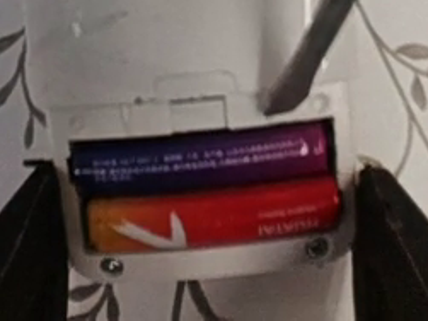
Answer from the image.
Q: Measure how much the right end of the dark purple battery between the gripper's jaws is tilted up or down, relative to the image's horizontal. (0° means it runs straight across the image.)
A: 6° up
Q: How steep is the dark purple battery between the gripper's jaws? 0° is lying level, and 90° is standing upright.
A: 3°
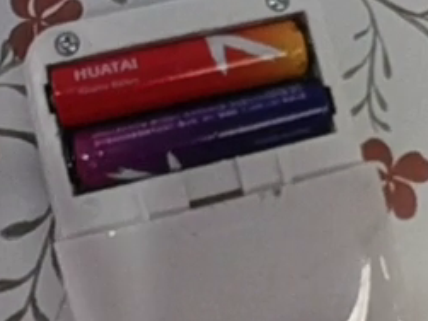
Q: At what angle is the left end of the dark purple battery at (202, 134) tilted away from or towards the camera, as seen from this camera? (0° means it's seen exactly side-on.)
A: 6° towards
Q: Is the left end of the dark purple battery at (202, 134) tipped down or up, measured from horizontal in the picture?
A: down
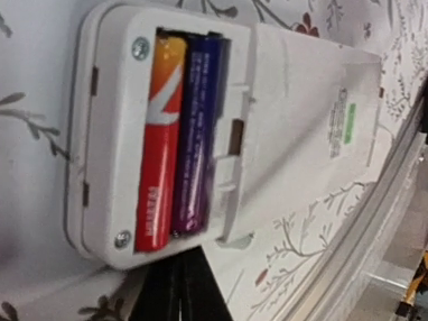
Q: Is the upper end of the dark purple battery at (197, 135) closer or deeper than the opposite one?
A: closer
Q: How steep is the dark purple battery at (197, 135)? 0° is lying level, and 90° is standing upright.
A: 0°
